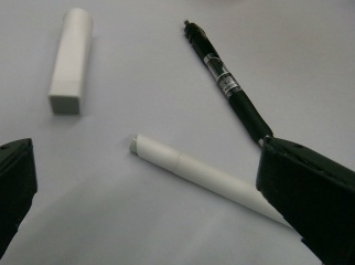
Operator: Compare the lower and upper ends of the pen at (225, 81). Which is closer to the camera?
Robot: Lower.
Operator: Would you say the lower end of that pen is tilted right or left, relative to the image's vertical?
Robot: Right.
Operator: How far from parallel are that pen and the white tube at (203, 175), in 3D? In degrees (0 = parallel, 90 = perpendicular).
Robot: 51°.
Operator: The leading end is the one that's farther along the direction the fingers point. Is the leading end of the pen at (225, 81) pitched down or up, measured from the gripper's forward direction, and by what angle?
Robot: 39° up.
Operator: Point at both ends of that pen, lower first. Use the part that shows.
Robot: (266, 142) and (185, 21)
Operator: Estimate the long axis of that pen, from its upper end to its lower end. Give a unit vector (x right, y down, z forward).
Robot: x=0.36, y=0.82, z=-0.44
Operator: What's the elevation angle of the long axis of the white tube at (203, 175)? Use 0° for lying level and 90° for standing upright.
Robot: 3°.
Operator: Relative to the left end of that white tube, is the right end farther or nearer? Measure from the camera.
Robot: Farther.
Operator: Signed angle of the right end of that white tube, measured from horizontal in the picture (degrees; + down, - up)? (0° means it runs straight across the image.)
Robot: 26
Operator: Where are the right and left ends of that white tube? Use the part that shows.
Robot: (294, 218) and (132, 141)
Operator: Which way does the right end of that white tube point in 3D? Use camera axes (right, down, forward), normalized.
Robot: x=0.90, y=0.43, z=0.10
